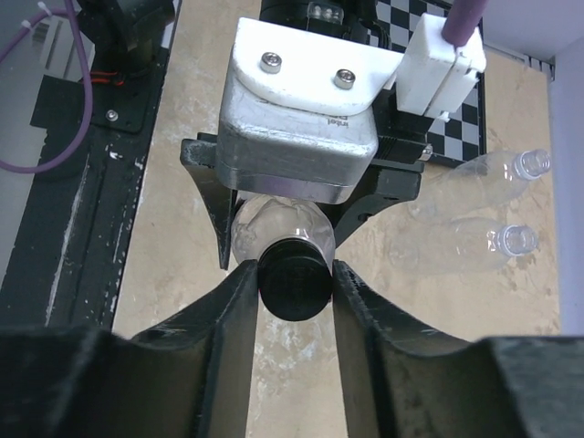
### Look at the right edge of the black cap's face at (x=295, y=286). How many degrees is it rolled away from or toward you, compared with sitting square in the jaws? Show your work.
Normal (right, down, forward): [0.07, 0.27, -0.96]
Line between the fingertips: [1.00, 0.00, -0.02]
Result: 5 degrees away

